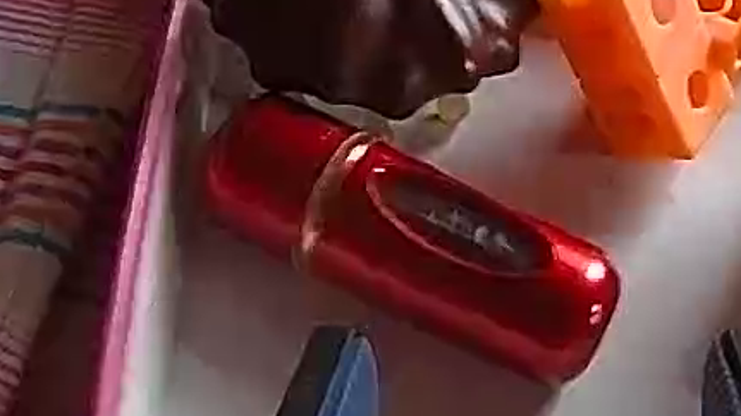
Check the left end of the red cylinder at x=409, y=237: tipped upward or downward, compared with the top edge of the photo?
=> up
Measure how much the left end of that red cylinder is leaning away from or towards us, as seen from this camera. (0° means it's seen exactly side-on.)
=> away by 5°
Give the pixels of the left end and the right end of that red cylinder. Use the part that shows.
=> x=217, y=134 and x=603, y=334
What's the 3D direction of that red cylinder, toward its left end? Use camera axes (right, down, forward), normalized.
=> [-0.88, -0.46, 0.13]
